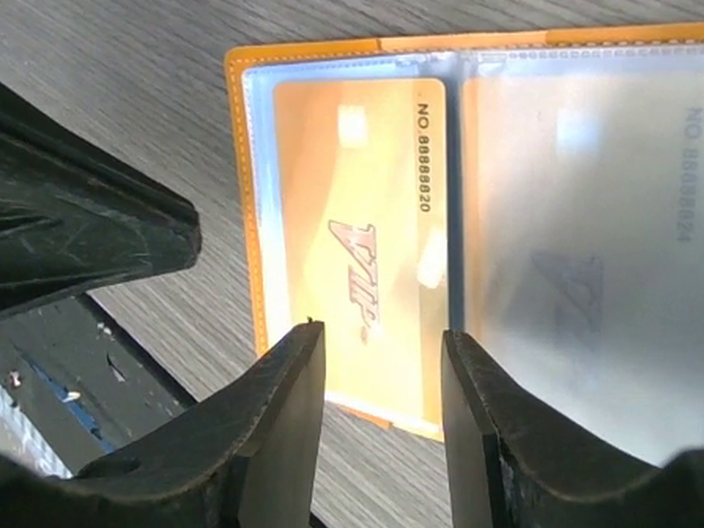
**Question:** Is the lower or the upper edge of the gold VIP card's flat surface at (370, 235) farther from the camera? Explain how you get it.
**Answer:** Normal (right, down, forward): [-0.66, 0.24, -0.71]
Result: The lower edge

